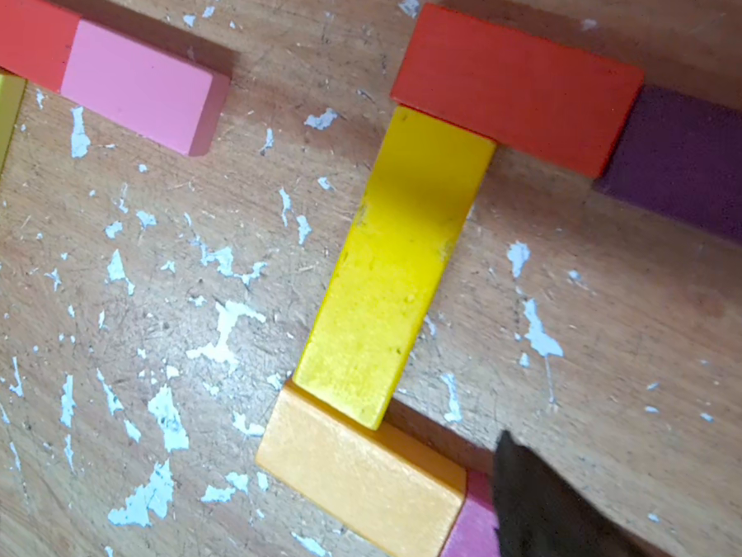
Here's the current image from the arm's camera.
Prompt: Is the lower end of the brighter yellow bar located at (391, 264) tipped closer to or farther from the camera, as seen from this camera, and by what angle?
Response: 13 degrees farther from the camera

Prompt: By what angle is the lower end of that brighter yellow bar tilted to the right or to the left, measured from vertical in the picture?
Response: 20 degrees to the left

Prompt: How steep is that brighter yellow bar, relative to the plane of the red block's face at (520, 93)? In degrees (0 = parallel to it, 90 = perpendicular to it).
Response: 0 degrees

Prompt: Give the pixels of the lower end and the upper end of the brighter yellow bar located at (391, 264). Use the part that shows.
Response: (338, 411) and (442, 121)

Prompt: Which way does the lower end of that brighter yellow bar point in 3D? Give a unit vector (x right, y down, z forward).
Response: (-0.35, 0.90, 0.24)

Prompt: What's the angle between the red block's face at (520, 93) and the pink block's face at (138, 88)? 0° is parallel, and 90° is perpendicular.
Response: 2 degrees

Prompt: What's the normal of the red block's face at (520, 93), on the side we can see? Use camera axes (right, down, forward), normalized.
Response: (-0.17, 0.19, -0.97)

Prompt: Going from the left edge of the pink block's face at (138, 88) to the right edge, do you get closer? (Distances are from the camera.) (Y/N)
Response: Y

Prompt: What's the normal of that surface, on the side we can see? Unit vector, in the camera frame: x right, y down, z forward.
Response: (-0.18, 0.22, -0.96)

